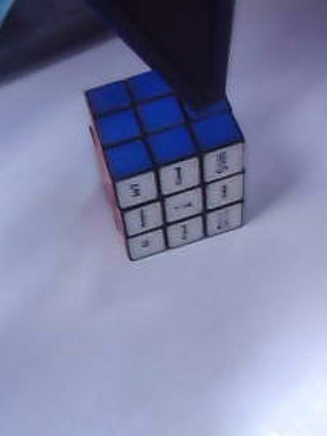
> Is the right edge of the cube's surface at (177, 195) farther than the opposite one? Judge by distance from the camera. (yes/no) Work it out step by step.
Normal (right, down, forward): [0.28, 0.69, -0.67]
Result: yes
